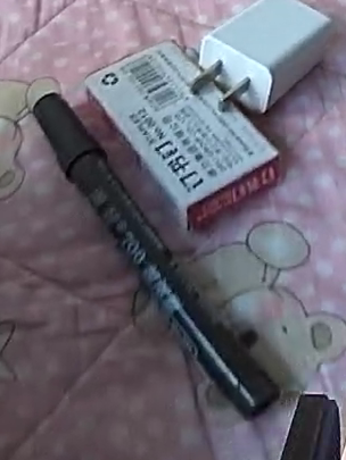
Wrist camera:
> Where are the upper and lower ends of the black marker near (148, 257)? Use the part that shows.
(42, 96) and (264, 411)
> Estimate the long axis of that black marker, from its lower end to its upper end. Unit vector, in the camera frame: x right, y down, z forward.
[-0.54, -0.71, 0.45]
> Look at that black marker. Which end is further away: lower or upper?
Upper
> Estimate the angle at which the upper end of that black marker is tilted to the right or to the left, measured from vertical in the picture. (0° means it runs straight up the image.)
35 degrees left
